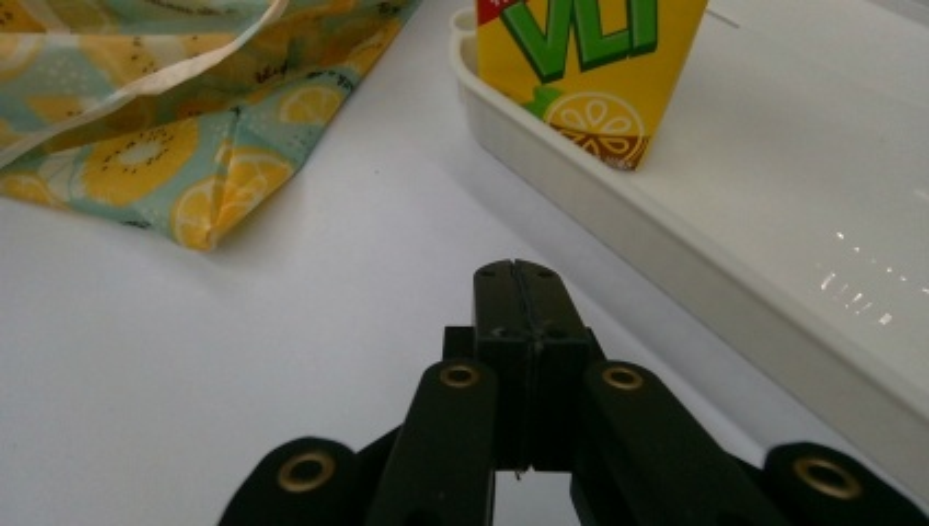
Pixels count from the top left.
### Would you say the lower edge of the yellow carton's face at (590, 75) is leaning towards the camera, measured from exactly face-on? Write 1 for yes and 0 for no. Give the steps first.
Normal (right, down, forward): (-0.22, 0.81, -0.54)
Result: 0

